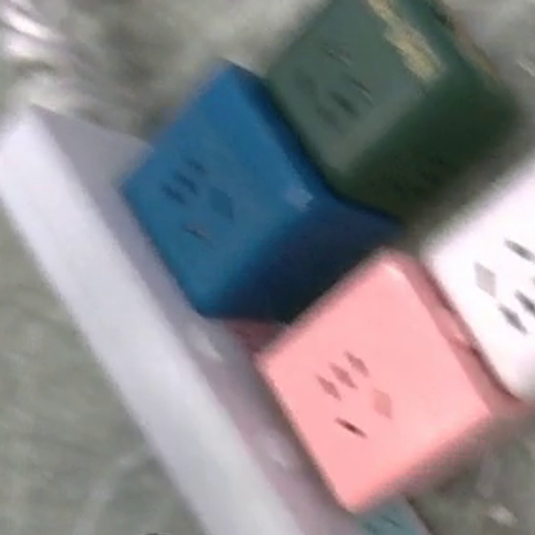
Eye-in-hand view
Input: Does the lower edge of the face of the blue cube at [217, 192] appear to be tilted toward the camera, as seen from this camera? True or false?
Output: true
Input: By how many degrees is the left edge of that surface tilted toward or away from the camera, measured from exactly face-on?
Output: away from the camera by 36°
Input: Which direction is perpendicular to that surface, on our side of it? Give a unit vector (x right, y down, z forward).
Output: [-0.54, -0.10, -0.83]
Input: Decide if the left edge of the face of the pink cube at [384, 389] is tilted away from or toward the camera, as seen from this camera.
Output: away from the camera
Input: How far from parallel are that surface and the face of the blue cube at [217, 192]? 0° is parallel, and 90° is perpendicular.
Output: 3°
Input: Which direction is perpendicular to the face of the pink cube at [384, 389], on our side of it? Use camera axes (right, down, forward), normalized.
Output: [-0.57, -0.14, -0.81]
